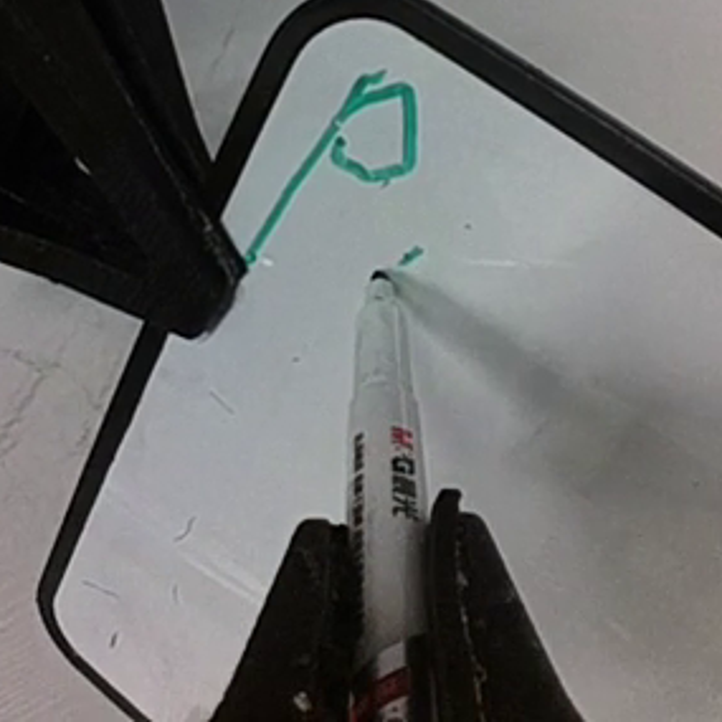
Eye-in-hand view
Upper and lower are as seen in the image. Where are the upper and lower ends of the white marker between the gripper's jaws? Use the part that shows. <380, 274> and <395, 721>
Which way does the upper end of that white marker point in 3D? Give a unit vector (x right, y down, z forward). [0.00, -0.55, 0.84]
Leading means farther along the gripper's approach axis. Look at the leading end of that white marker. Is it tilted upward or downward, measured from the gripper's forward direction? Downward.
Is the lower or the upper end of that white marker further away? The upper end.
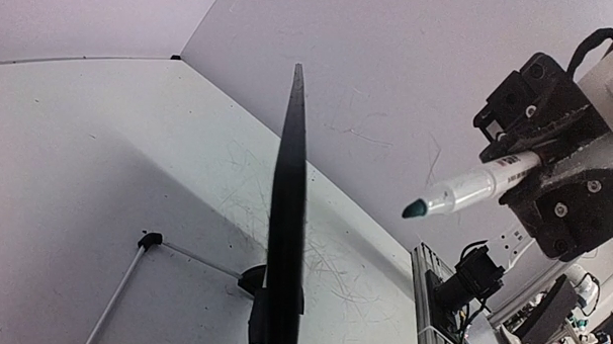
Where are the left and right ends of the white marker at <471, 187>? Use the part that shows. <403, 216> and <539, 157>
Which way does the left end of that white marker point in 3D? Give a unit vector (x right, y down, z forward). [-0.83, 0.21, -0.51]
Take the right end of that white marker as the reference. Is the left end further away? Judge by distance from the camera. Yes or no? No.
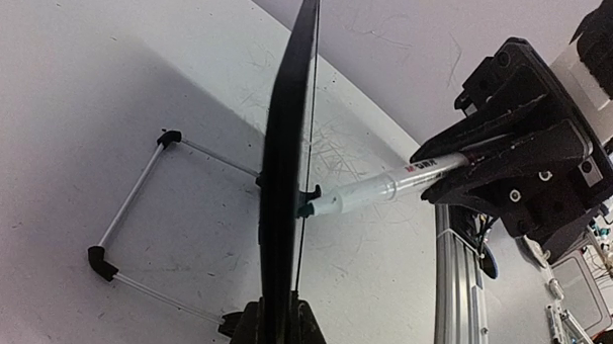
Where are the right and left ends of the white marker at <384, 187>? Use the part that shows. <468, 157> and <298, 213>
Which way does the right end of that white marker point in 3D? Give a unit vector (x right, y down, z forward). [0.91, -0.23, 0.34]
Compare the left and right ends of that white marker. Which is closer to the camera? The left end.
